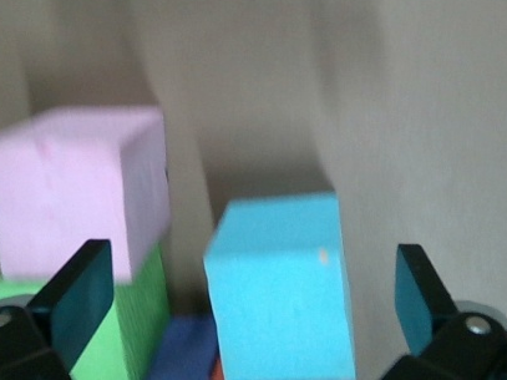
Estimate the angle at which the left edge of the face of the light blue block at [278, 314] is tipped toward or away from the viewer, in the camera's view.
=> Away by 6 deg
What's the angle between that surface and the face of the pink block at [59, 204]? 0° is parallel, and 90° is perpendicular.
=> 2 deg
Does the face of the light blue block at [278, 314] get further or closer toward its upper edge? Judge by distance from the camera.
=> Closer
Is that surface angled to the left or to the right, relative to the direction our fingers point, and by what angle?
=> Left by 4 deg
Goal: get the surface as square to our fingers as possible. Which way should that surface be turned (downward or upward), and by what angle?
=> Turn it up by 4 deg
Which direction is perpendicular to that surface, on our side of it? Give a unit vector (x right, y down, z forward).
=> [-0.14, 0.36, -0.92]
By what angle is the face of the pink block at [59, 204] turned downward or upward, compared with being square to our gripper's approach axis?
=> Down by 3 deg
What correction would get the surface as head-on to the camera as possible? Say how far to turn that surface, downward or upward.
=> Turn it up by 23 deg
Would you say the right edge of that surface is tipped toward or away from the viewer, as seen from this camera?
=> Toward
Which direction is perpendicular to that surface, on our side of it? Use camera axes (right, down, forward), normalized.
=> [-0.11, 0.35, -0.93]
